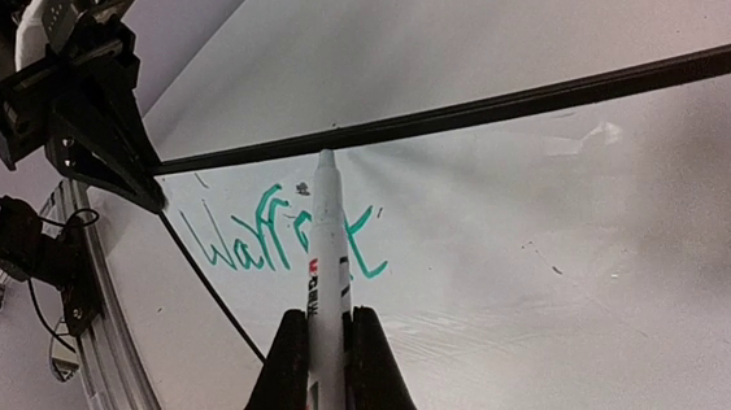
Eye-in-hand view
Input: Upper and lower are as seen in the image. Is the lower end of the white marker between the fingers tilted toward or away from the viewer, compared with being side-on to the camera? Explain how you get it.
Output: Ends: lower (326, 409); upper (329, 151)
Axis, upper to lower (right, down, forward): [0.06, 0.69, -0.72]
Result: toward
